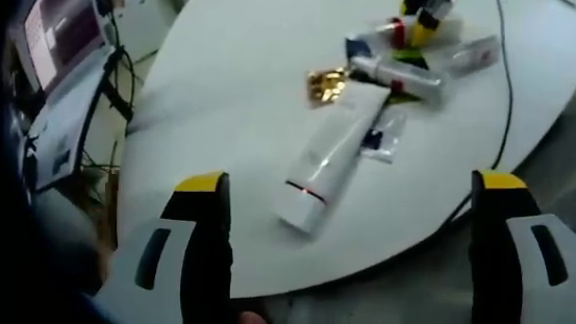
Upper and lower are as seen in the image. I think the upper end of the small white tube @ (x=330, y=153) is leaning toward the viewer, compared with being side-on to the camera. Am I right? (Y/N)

N

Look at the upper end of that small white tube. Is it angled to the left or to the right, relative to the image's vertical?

to the right

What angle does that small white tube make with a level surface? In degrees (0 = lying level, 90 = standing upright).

5°

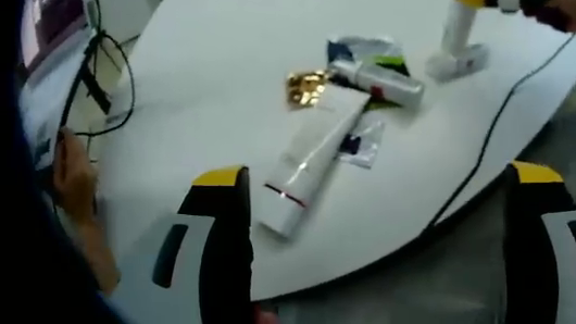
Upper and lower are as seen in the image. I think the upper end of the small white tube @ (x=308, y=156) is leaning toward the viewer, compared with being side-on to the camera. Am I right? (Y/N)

N

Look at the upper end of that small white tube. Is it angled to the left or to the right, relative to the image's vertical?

to the right

